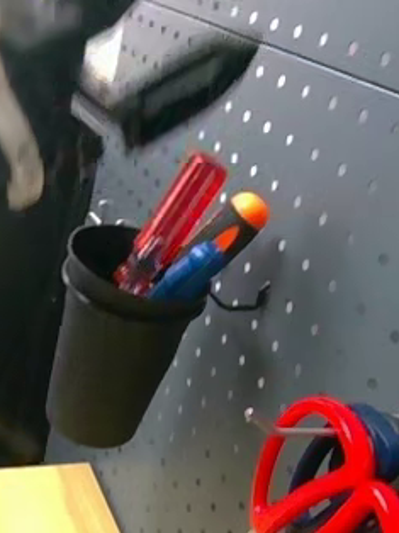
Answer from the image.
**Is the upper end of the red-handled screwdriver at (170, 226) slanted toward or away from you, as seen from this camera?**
Toward me.

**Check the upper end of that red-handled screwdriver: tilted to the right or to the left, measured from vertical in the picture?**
To the right.

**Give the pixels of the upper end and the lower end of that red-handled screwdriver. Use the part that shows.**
(215, 159) and (127, 291)

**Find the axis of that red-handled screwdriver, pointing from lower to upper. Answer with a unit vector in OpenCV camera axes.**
(0.57, -0.78, -0.28)

